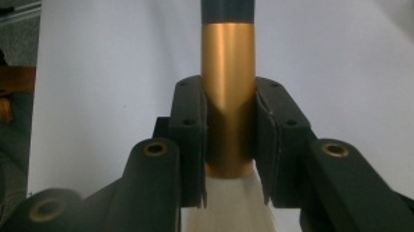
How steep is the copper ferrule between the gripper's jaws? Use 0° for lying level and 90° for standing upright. 42°
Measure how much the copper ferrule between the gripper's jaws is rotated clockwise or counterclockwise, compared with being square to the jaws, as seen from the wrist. 3° counterclockwise
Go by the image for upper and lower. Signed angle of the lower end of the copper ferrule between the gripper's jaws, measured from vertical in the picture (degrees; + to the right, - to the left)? 2
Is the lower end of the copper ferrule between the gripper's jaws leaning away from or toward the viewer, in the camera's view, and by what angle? 13° away from the viewer
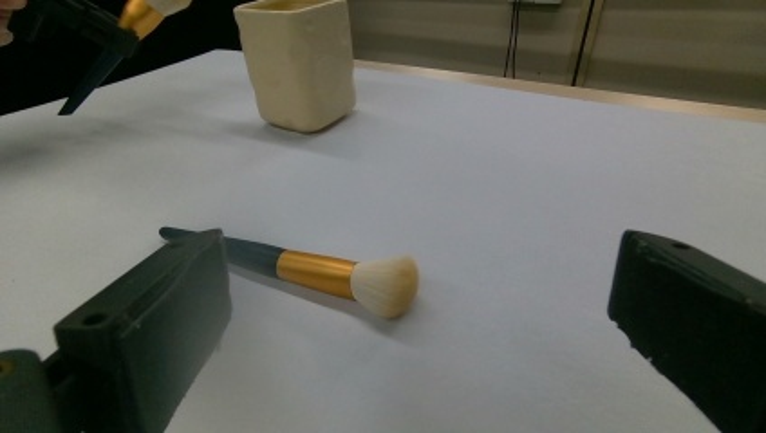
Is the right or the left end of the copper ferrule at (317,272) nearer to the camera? the right end
